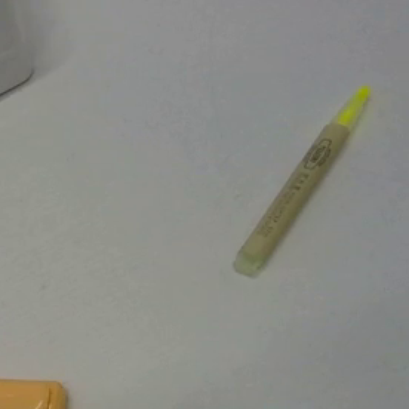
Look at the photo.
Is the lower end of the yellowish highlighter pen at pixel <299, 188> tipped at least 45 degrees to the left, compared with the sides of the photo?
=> no
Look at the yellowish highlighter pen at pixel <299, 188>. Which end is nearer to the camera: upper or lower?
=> the lower end
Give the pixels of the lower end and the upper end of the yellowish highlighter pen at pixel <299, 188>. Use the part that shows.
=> <242, 274> and <367, 86>
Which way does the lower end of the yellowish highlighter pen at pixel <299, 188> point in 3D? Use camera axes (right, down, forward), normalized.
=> [-0.45, 0.74, -0.50]
